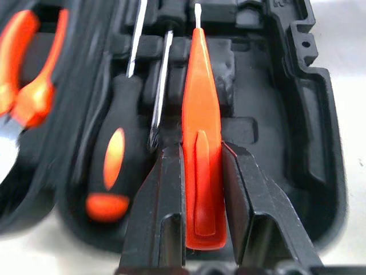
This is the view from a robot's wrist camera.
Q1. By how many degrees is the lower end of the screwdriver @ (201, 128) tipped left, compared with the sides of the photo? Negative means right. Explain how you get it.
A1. Ends: lower (204, 249); upper (197, 3)
Result: -2

